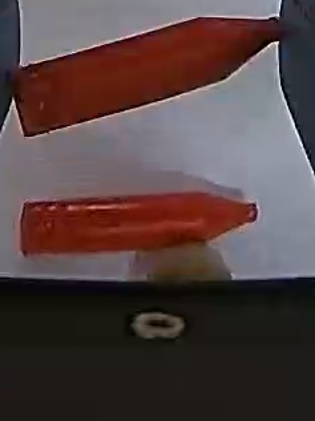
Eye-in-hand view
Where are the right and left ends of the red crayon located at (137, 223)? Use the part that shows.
(256, 212) and (19, 230)
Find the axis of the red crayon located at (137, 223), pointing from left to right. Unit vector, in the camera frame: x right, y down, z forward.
x=0.98, y=-0.08, z=0.19
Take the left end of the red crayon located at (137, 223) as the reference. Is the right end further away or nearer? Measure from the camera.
further away
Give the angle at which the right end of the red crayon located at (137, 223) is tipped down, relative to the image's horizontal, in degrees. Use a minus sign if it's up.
-5
